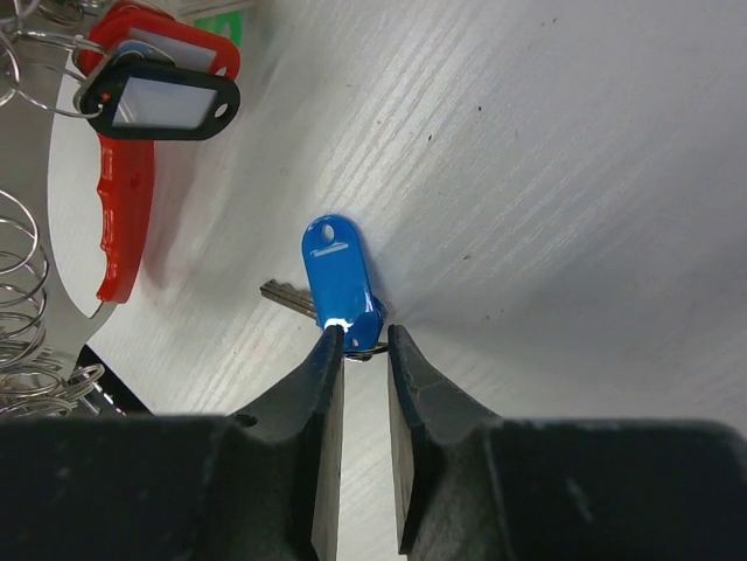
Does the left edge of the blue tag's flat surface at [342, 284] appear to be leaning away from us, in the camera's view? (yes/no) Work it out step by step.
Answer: Normal (right, down, forward): x=-0.34, y=0.19, z=-0.92
Result: yes
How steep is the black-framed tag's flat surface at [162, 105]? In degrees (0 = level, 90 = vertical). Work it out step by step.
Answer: Normal (right, down, forward): x=0.64, y=0.75, z=-0.16
Up: x=-0.39, y=0.28, z=-0.87
Result: 84 deg
